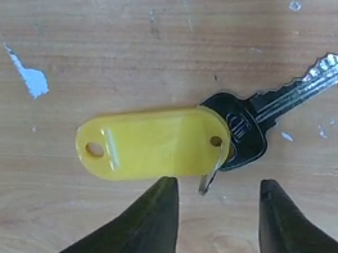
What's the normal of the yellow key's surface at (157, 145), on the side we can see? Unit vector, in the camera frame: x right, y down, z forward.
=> (-0.22, 0.44, -0.87)
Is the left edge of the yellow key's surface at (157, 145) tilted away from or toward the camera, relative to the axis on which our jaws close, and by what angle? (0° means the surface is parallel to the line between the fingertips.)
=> Away from the camera by 6 degrees
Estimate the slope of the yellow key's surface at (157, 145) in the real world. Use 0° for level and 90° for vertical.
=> 3 degrees
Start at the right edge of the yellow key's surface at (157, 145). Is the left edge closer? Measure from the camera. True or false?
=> False
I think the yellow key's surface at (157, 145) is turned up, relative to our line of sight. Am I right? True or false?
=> False
